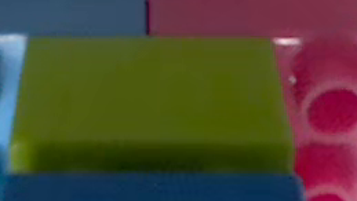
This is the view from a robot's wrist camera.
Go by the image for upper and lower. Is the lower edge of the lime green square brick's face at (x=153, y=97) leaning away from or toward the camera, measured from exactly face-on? toward the camera
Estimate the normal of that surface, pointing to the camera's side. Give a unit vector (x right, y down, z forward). (0.01, -0.75, -0.66)
